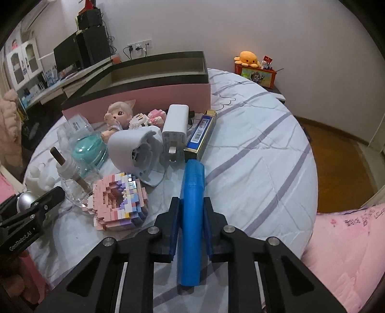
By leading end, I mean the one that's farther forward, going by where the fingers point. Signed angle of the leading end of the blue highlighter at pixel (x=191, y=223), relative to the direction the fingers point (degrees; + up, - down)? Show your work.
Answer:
Ends: upper (x=193, y=159); lower (x=189, y=286)
Axis, lower to upper (right, down, forward): [0.03, -0.80, 0.60]
Fingers: [-0.02, -0.20, 0.98]
Result: 42
